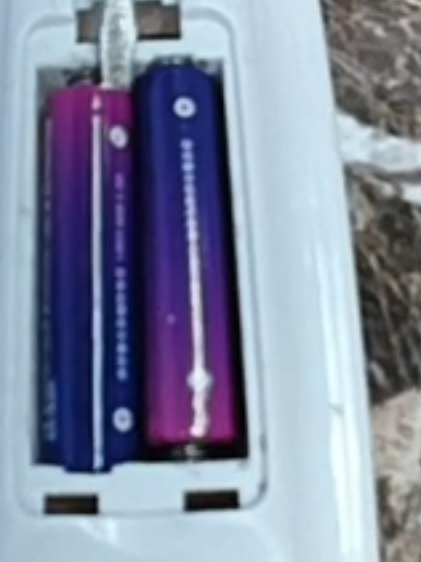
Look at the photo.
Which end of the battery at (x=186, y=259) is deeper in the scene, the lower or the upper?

Upper.

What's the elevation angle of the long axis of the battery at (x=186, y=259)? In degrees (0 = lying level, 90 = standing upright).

1 degree.

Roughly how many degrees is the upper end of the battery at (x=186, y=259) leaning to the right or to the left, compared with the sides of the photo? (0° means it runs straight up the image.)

Left by 2 degrees.

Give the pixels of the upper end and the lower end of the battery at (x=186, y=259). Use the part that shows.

(x=178, y=61) and (x=192, y=457)

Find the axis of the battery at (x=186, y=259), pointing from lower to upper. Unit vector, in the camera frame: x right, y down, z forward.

x=-0.04, y=-0.95, z=0.31

